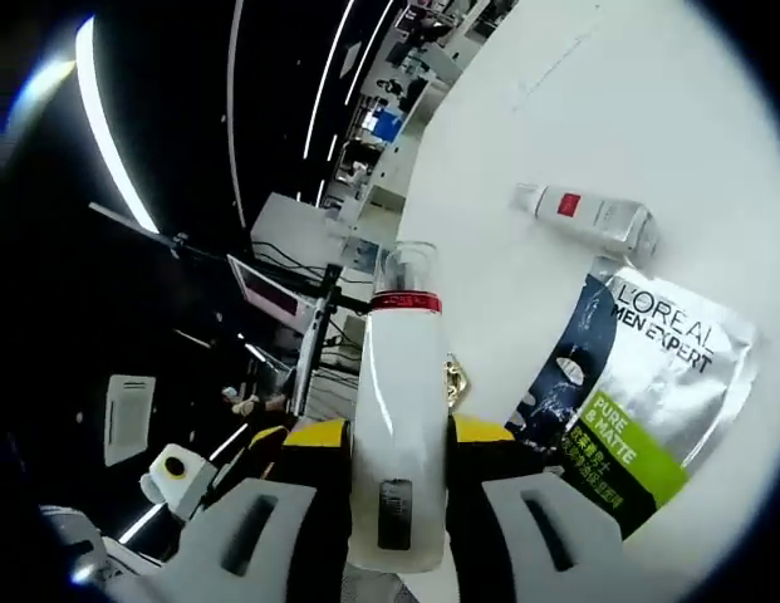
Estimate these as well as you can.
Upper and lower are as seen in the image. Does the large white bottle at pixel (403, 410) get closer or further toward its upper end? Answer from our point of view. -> Further.
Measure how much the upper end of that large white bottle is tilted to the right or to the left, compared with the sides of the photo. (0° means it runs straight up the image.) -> Right by 2 degrees.
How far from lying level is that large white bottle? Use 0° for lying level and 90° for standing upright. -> 5 degrees.
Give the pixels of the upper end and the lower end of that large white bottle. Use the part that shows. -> (407, 243) and (396, 571)
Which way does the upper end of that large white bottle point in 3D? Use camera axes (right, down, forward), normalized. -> (0.05, -0.84, 0.54)
